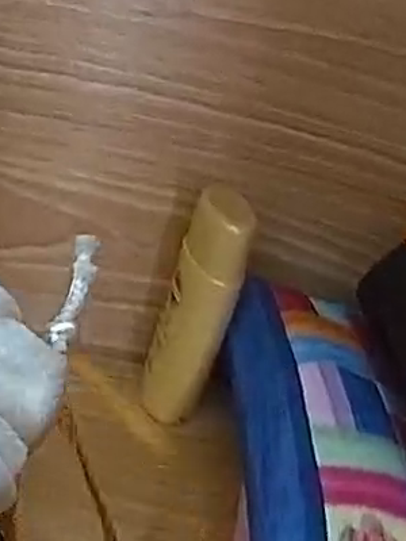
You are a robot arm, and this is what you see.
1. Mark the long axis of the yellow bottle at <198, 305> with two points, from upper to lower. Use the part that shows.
<232, 188> and <158, 421>
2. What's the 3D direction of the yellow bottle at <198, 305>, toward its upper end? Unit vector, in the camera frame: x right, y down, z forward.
[0.28, -0.85, -0.44]
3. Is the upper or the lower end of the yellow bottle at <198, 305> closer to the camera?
Upper
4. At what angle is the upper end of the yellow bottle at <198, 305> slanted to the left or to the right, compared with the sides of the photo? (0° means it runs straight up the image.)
18° right
